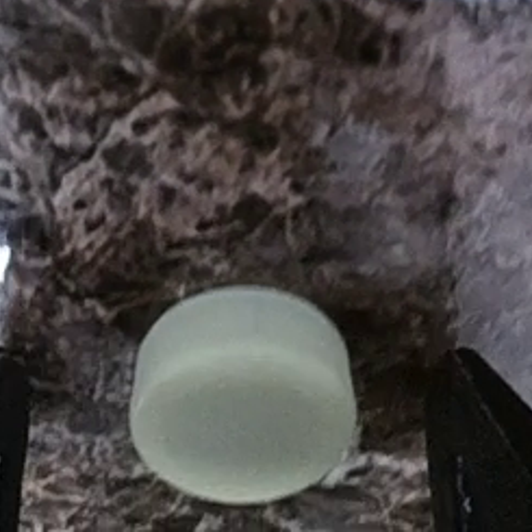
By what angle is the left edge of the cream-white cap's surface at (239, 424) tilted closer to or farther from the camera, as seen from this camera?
farther from the camera by 2 degrees
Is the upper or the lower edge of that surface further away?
the lower edge
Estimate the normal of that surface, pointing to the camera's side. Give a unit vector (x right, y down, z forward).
x=0.00, y=0.36, z=-0.93
